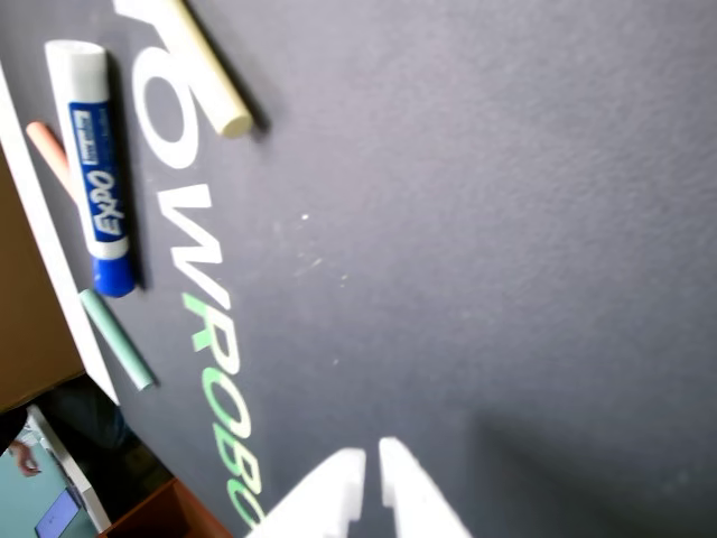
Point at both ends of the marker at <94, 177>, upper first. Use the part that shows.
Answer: <73, 40> and <116, 297>
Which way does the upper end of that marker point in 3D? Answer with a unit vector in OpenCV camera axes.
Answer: x=0.24, y=-0.78, z=-0.58
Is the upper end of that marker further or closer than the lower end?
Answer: closer
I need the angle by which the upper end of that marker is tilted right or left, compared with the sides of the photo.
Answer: 9° left
